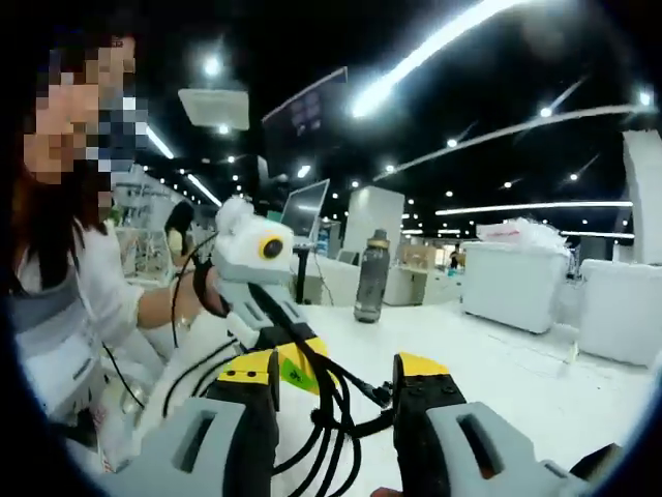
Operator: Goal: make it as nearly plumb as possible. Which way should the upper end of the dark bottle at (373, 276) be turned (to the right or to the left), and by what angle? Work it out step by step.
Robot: Ends: upper (381, 229); lower (364, 322)
Axis, lower to upper (right, down, forward): (0.18, -0.98, 0.01)
Up: (0.15, -0.99, 0.00)
Result: Turn it 1° left.
